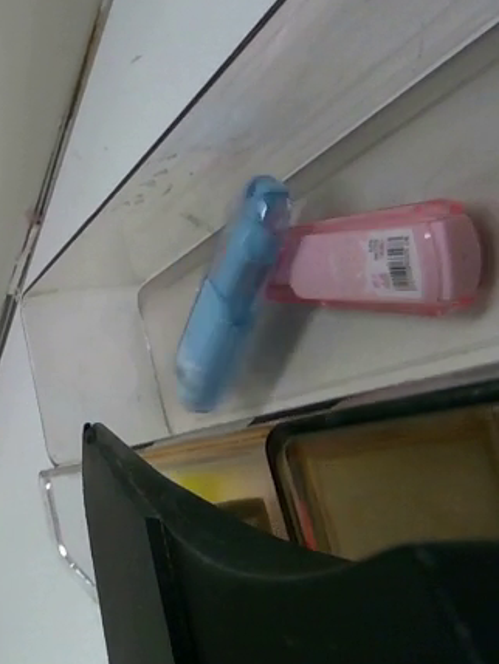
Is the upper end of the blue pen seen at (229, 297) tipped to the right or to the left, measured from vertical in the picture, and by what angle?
19 deg right

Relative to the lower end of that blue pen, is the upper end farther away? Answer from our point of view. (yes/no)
no

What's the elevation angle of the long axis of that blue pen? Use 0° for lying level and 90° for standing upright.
1 deg

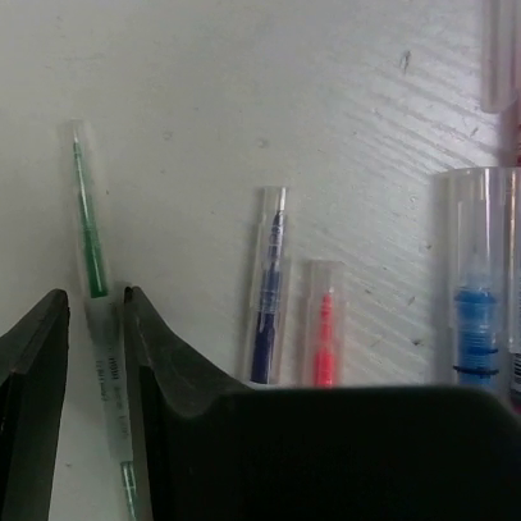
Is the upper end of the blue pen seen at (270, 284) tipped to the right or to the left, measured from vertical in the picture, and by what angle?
3 deg right

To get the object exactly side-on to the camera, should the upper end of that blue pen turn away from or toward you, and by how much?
turn it 6 deg away from me

